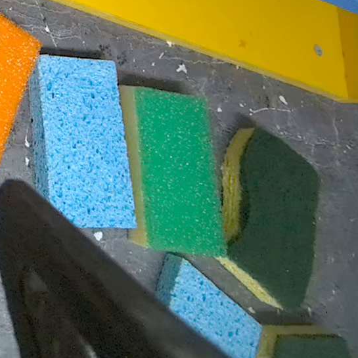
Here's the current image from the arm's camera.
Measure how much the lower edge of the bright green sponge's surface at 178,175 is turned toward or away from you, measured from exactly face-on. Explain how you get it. Normal (right, down, forward): x=0.74, y=0.04, z=-0.67
Result: 3 degrees away from me.
